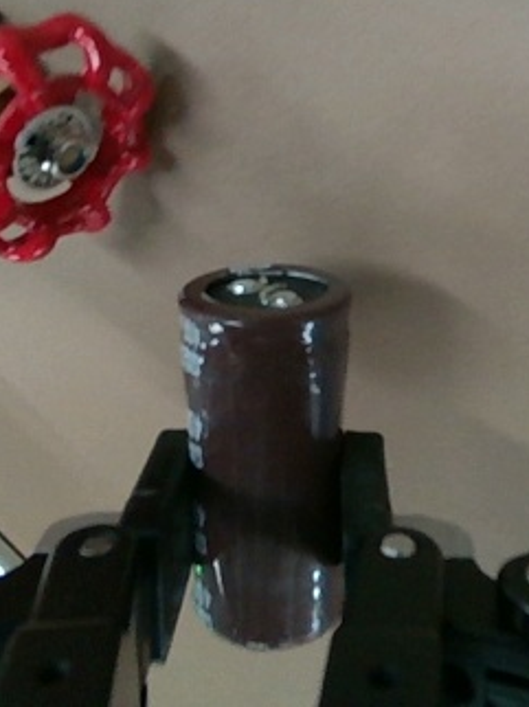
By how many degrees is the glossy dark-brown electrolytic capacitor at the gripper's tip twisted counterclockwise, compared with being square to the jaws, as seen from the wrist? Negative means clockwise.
1
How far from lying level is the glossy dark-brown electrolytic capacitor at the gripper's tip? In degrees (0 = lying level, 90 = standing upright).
4°
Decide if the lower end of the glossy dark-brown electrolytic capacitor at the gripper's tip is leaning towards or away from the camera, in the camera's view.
away
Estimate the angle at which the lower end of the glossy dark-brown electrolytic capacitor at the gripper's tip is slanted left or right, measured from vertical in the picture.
3° right
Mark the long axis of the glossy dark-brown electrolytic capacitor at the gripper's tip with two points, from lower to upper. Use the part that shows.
(x=276, y=647) and (x=254, y=267)
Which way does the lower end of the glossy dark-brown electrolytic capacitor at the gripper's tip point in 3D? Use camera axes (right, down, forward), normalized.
[0.06, 0.93, 0.37]
